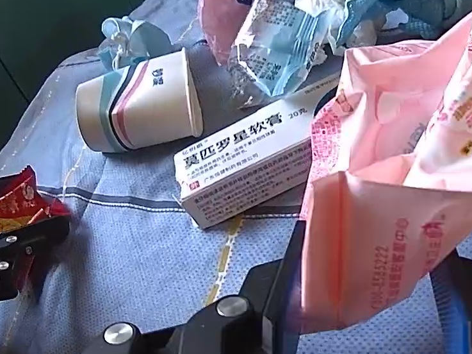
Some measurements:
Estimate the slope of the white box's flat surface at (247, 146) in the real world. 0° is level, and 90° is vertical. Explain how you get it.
Normal (right, down, forward): [-0.38, -0.63, -0.68]
Up: [-0.38, -0.62, -0.69]
Result: 1 degree
